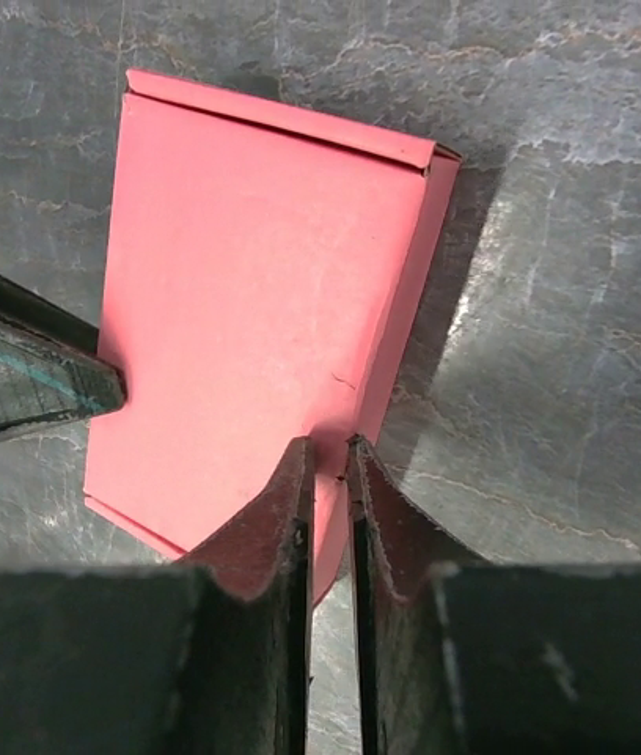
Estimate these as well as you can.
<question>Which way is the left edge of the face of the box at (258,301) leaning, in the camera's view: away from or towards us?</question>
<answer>away</answer>
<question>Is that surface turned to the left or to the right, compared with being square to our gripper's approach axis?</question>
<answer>left</answer>
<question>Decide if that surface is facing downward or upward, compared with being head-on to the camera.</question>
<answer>down</answer>
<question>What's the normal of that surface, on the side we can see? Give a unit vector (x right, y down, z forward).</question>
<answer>x=-0.46, y=0.24, z=-0.85</answer>
